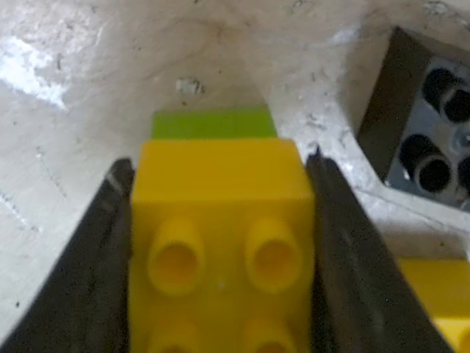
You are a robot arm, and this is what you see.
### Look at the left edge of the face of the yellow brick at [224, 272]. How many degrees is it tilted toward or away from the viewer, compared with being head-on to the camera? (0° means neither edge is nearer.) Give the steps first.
Normal (right, down, forward): (0.04, 0.43, -0.90)
Result: 2° toward

